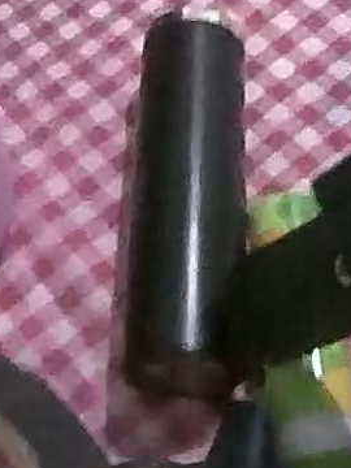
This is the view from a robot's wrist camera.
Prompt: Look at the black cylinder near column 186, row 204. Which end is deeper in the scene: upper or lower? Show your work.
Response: Ends: upper column 205, row 12; lower column 171, row 397
Axis, lower to upper (right, down, forward): (0.08, -0.87, 0.48)
Result: upper

